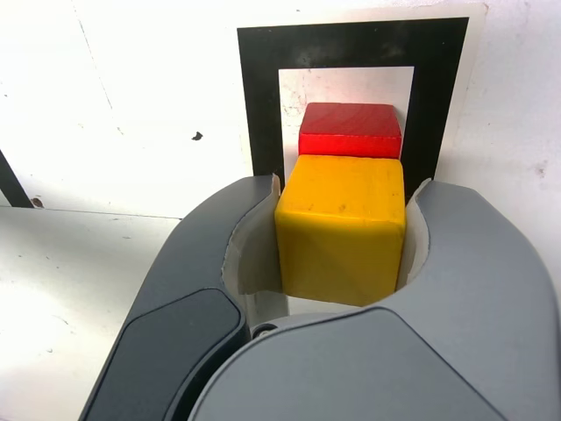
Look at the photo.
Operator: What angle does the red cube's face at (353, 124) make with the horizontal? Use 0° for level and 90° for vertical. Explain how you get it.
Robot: Normal (right, down, forward): [-0.04, -0.82, -0.57]
Up: [-0.18, 0.57, -0.80]
Result: 90°.
